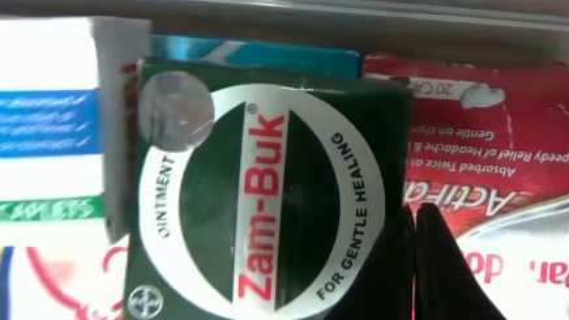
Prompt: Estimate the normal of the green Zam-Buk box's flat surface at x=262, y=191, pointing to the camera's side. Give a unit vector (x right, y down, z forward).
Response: x=-0.20, y=0.20, z=-0.96

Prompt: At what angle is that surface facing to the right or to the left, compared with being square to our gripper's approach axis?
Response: 6° right.

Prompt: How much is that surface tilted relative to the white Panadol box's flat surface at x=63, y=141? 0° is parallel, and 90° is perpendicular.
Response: 4°.

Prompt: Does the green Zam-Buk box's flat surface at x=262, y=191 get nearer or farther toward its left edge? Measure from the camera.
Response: Farther.

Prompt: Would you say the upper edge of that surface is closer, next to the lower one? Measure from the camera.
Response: Yes.

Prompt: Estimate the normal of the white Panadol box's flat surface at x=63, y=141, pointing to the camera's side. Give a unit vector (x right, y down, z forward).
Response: x=-0.15, y=0.25, z=-0.96

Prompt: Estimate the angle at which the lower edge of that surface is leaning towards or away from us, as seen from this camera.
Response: 13° away.

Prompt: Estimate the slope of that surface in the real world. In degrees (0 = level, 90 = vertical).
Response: 2°.

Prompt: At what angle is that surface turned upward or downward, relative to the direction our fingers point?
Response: 20° up.

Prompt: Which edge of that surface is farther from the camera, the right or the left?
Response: Left.

